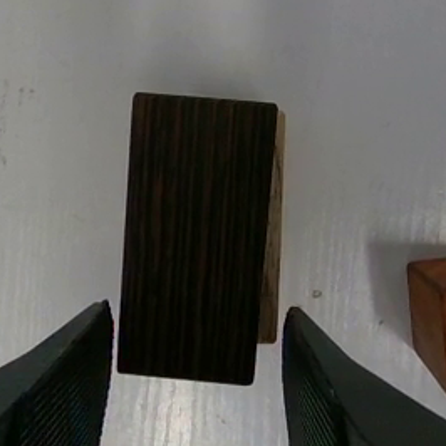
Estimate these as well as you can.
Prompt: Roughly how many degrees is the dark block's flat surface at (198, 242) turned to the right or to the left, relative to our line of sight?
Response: 6 degrees left

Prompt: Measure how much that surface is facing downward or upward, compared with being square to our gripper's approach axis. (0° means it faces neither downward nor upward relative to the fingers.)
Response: 44 degrees up

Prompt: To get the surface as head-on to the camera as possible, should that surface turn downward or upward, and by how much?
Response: turn it 6 degrees up

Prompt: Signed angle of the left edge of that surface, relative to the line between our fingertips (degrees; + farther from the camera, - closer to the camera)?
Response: 3

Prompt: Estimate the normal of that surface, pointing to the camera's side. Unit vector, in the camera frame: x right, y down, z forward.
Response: (-0.06, 0.08, -1.00)

